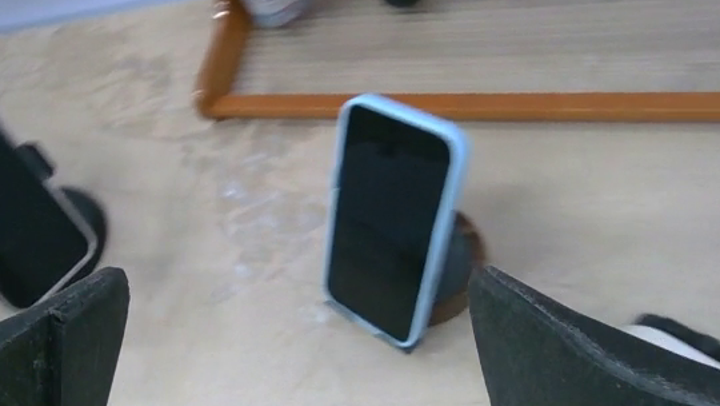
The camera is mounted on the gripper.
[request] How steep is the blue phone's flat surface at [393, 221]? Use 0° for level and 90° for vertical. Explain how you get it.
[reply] Normal (right, down, forward): x=-0.60, y=0.36, z=-0.71
Up: x=-0.21, y=-0.46, z=-0.86
Result: 55°.
